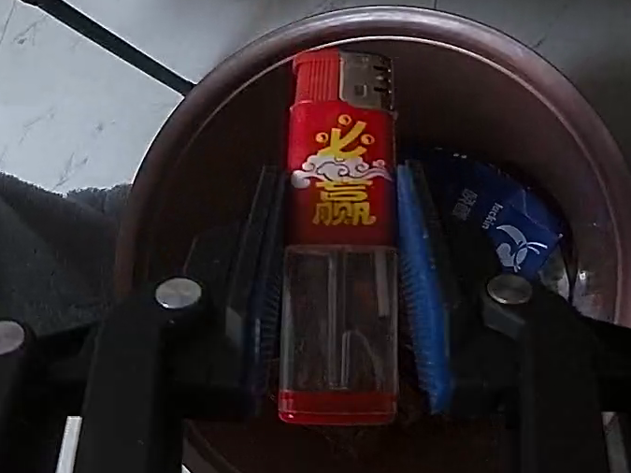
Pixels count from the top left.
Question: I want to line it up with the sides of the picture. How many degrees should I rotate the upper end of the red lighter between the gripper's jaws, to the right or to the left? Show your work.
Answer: Ends: upper column 342, row 49; lower column 342, row 425
Result: 0°

